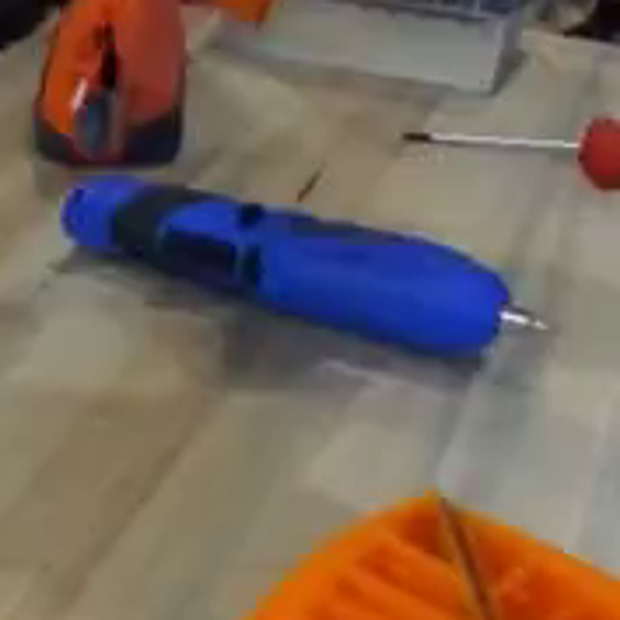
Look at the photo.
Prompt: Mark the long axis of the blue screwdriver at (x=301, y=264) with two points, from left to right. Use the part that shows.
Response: (x=65, y=200) and (x=543, y=330)

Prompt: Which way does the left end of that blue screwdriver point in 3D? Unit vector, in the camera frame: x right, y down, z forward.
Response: [-0.91, -0.27, 0.30]

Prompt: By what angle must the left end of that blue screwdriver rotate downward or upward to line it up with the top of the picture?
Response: Turn it 15 degrees downward

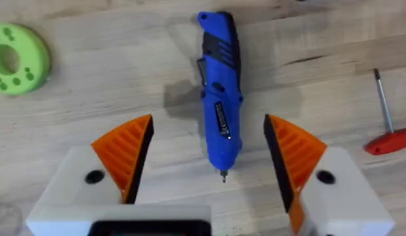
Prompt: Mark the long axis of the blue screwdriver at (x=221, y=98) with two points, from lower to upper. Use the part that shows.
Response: (x=224, y=182) and (x=218, y=10)

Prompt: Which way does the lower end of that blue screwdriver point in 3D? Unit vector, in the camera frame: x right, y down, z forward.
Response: [0.05, 0.98, 0.20]

